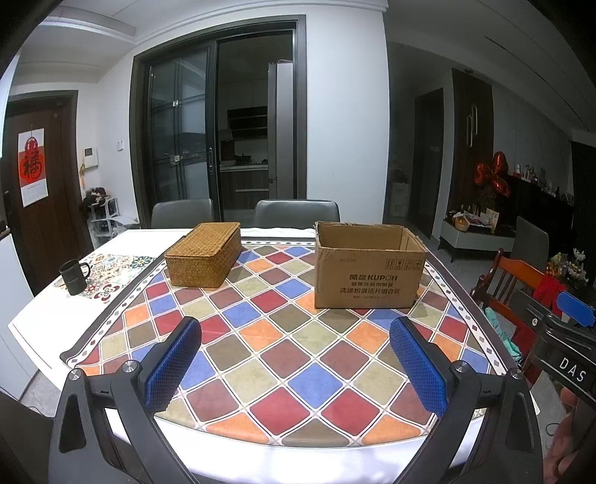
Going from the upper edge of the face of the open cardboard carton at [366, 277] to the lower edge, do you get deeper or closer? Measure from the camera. deeper
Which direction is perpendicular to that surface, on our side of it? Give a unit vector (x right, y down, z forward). [-0.07, 0.42, -0.90]
